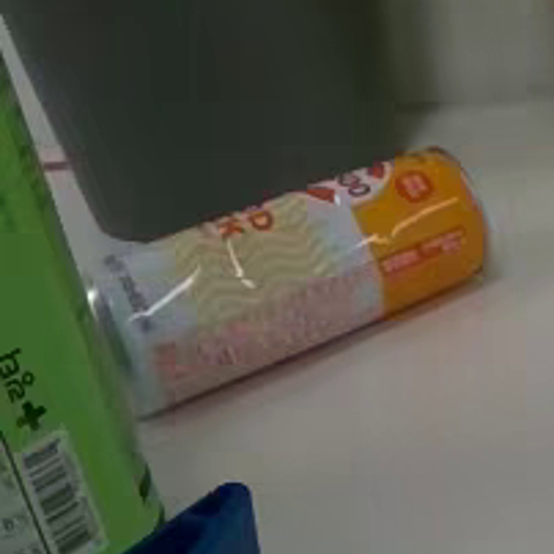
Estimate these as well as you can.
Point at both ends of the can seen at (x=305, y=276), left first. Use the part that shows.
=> (x=112, y=355) and (x=479, y=204)
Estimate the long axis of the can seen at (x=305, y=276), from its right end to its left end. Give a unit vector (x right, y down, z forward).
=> [-0.90, 0.37, -0.24]
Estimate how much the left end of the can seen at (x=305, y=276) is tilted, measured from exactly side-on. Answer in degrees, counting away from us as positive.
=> -16
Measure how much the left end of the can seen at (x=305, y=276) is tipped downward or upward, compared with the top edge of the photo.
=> Down by 22 degrees.
